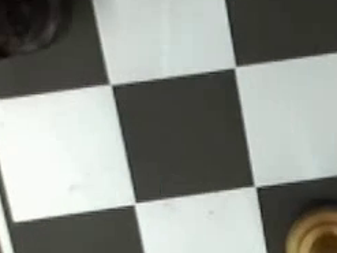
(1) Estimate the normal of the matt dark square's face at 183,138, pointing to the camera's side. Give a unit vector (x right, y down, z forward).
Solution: (-0.12, 0.23, -0.97)
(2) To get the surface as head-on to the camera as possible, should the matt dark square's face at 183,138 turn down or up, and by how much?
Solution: Turn it up by 14 deg
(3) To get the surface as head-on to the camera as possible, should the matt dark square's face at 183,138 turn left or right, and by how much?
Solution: Turn it right by 6 deg
